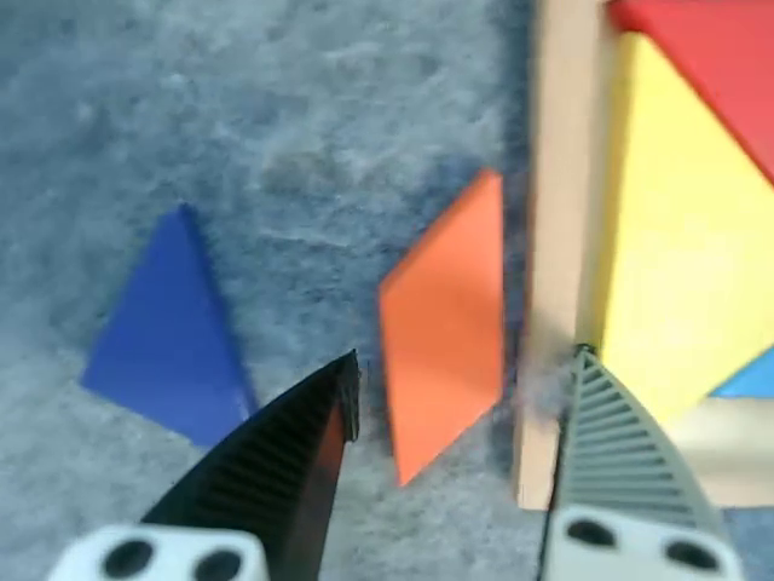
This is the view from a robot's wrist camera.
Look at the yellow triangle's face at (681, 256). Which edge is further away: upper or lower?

lower

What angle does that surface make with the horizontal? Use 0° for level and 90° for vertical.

2°

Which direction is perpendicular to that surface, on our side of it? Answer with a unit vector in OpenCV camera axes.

x=-0.03, y=0.35, z=-0.94

